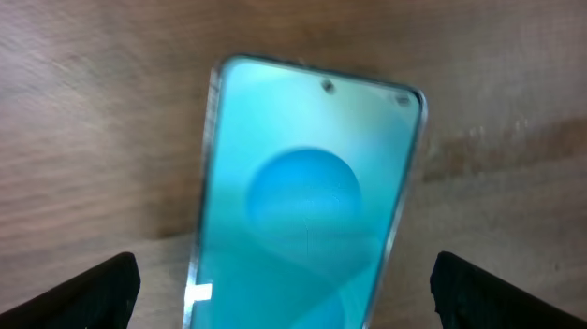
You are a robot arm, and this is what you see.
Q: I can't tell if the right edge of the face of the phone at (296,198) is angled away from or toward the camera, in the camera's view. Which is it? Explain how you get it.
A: Normal (right, down, forward): (0.15, 0.21, -0.97)
Result: Away.
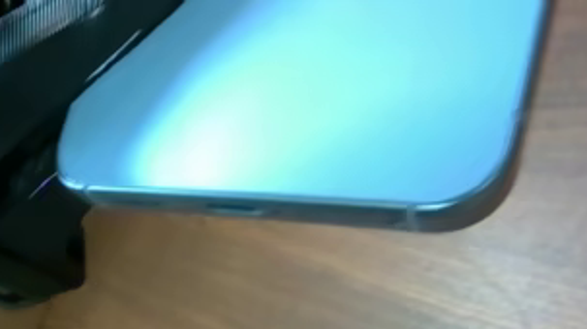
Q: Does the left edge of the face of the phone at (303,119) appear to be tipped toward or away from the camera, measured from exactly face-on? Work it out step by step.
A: Normal (right, down, forward): (-0.30, -0.44, -0.84)
Result: Away.
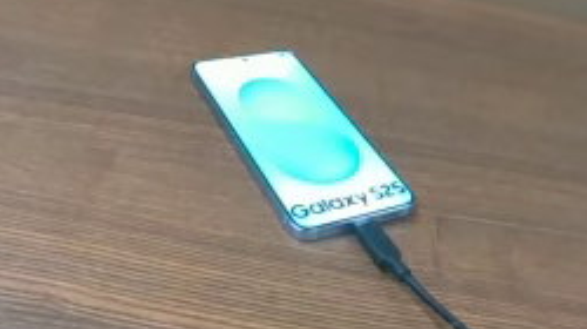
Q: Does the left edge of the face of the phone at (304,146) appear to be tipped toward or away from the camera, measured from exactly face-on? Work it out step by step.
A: Normal (right, down, forward): (0.14, -0.77, -0.63)
Result: Toward.
